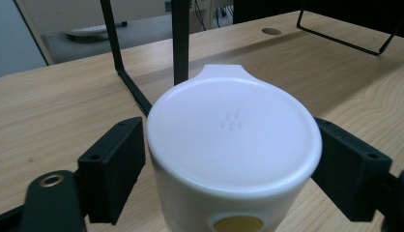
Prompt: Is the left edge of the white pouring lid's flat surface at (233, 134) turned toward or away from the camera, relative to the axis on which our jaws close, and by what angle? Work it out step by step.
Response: Normal (right, down, forward): (0.02, -0.73, -0.69)
Line between the fingertips: (1.00, 0.00, 0.01)
Result: 0°

